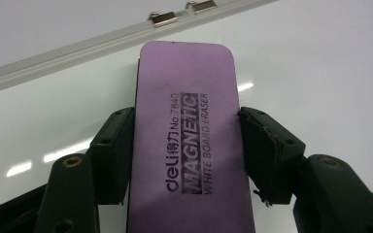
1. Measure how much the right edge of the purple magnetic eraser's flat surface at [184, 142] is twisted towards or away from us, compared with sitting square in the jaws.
3° away from us.
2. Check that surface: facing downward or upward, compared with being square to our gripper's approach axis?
Upward.
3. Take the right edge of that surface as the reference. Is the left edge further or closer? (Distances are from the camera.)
Closer.
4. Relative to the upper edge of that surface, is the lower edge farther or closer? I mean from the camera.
Closer.
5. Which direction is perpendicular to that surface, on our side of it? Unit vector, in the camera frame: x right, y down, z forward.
(0.15, -0.38, -0.91)
